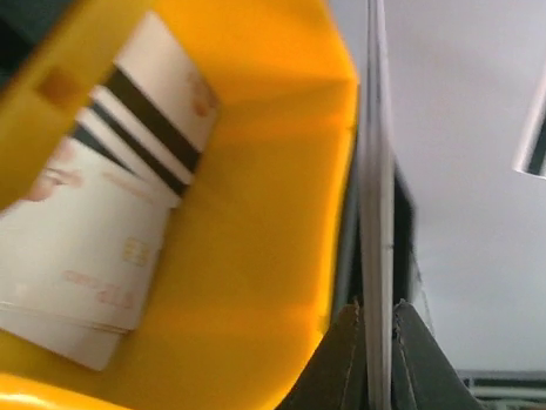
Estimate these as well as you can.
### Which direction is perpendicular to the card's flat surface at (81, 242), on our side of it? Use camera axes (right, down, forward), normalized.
(0.87, -0.07, -0.49)

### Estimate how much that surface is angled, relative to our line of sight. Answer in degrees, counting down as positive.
-2

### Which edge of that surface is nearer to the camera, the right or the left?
the left edge

